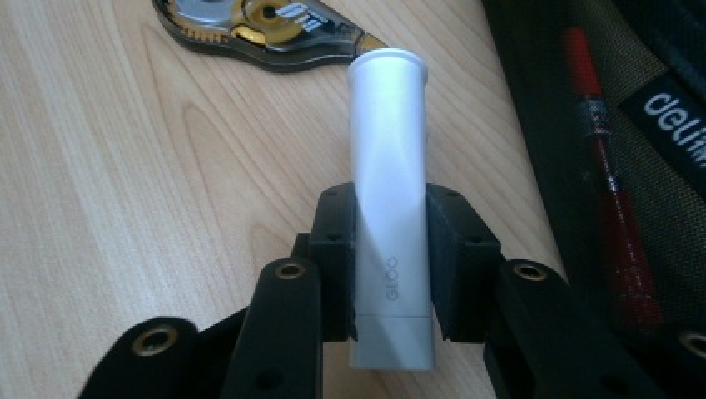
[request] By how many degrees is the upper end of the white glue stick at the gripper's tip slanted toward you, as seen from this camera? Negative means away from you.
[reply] -12
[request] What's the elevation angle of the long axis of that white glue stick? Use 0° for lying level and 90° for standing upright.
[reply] 12°
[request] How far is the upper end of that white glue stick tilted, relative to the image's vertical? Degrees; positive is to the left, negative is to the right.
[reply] 1
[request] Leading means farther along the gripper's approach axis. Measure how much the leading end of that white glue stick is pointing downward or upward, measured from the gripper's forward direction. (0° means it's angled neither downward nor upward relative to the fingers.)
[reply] Upward by 61°
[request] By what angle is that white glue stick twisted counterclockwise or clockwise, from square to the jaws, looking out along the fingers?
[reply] 0°
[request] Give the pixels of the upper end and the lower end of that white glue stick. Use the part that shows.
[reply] x=393, y=49 and x=397, y=370
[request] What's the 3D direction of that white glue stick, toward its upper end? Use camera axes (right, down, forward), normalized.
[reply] [0.01, -0.98, 0.20]
